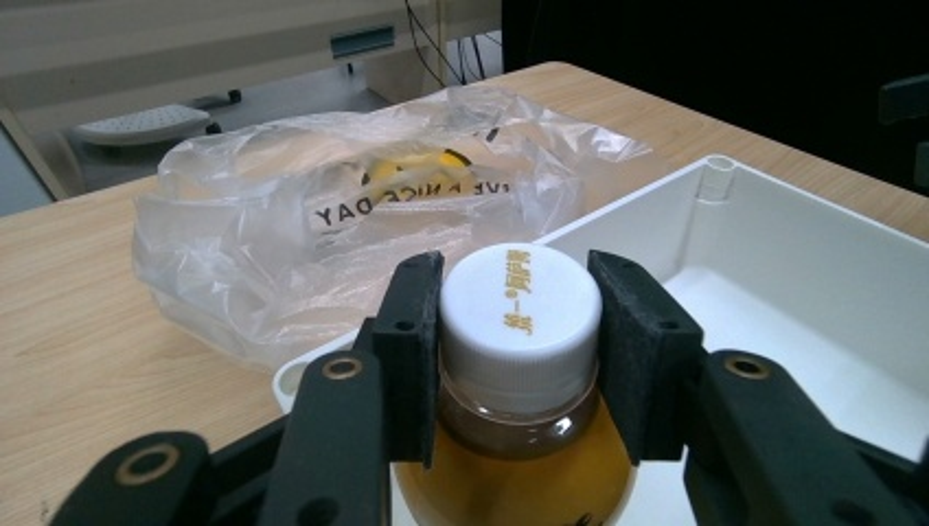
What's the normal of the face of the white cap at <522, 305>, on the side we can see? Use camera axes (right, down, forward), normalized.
x=-0.01, y=-0.77, z=-0.64

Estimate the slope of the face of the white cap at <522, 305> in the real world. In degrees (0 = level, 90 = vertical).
2 deg

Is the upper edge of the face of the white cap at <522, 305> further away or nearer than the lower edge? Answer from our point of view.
further away

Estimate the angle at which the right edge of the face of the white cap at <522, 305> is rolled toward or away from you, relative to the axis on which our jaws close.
0 deg

